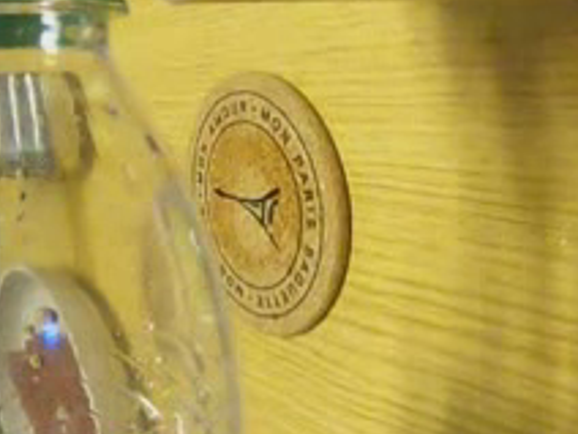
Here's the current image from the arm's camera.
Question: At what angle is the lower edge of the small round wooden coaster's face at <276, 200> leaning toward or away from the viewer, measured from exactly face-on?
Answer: away by 2°

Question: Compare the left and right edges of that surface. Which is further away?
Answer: left

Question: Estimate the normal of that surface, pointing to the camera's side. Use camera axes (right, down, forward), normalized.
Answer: [-0.76, 0.03, -0.65]

